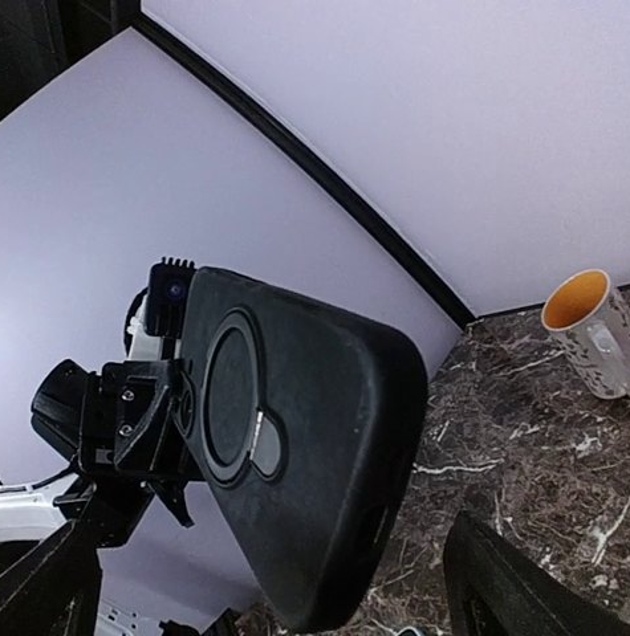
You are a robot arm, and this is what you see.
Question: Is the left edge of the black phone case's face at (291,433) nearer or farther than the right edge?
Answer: farther

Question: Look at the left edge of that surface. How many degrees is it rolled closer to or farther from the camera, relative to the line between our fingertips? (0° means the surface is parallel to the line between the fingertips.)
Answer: farther by 65°

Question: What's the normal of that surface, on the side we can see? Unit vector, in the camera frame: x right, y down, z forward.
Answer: (-0.87, -0.14, -0.48)

